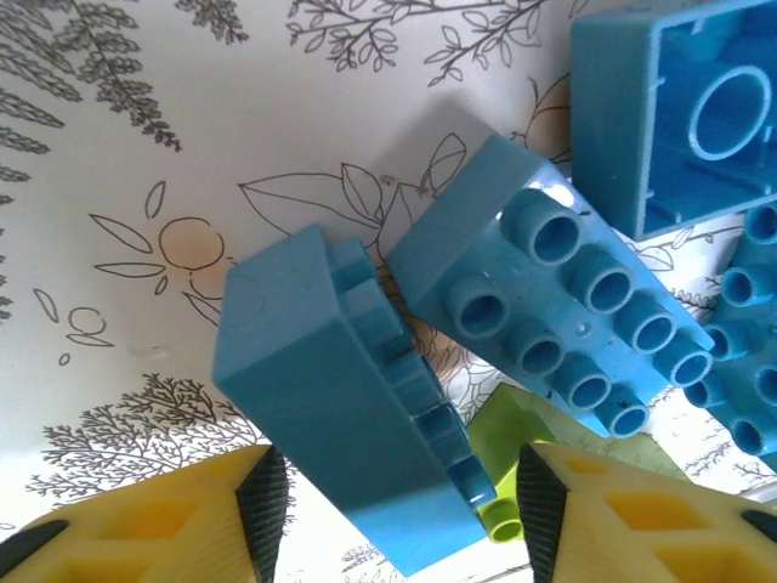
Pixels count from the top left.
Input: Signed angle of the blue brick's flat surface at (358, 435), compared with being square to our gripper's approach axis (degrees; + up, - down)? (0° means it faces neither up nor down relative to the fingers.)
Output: -6
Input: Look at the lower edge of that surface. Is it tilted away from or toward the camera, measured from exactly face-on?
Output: Away
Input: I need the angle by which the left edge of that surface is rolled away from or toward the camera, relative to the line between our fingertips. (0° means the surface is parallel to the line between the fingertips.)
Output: Toward by 12°
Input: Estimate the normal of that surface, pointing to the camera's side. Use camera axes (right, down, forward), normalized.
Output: x=0.20, y=0.52, z=-0.83
